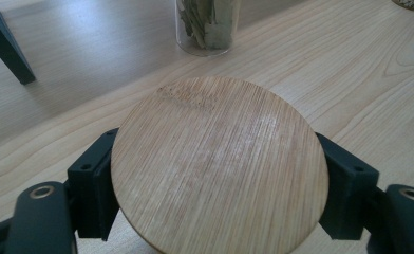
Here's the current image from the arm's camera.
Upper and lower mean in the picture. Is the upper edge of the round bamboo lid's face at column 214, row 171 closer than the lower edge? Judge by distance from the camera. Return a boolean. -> false
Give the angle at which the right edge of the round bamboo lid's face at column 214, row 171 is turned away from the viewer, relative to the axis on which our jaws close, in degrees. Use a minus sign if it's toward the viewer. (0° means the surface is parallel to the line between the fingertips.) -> 2
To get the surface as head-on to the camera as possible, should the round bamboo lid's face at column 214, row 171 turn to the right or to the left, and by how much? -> turn it left by 8 deg
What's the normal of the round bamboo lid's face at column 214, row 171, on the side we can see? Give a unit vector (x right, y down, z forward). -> (0.09, -0.55, -0.83)
